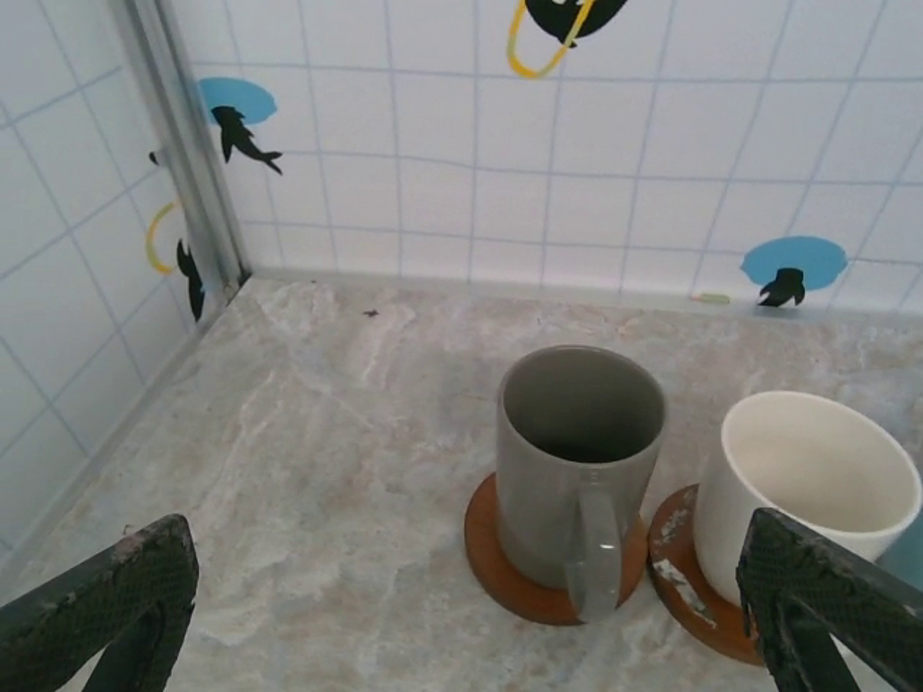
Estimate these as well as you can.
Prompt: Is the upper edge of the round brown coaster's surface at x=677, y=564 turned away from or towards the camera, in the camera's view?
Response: away from the camera

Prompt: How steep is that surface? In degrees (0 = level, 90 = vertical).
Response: 1 degree

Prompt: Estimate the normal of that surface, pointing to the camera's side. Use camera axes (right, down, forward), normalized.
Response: x=-0.05, y=-0.77, z=-0.64

